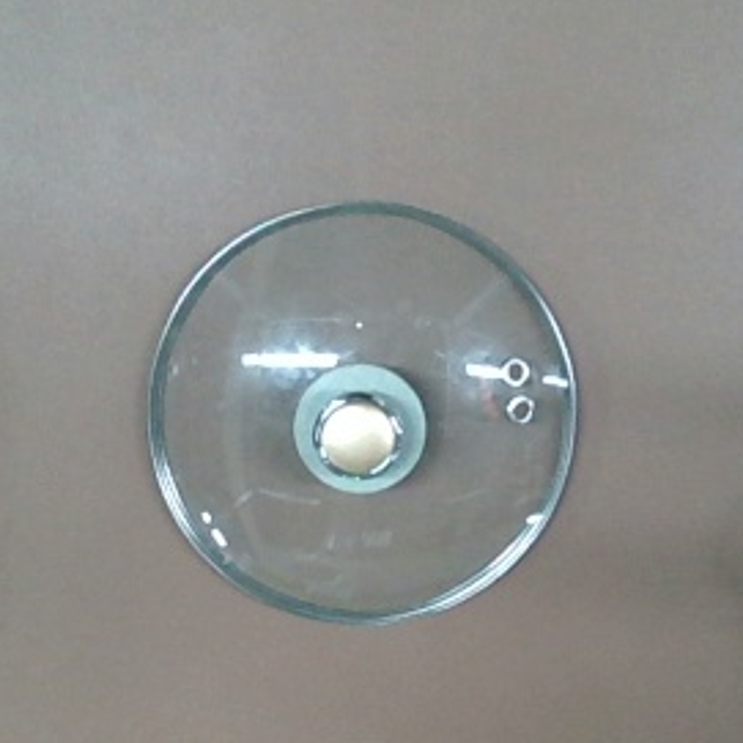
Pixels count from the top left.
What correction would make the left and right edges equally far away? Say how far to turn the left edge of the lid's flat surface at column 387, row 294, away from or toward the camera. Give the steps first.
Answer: Normal (right, down, forward): [-0.02, 0.11, -0.99]
Result: 0°
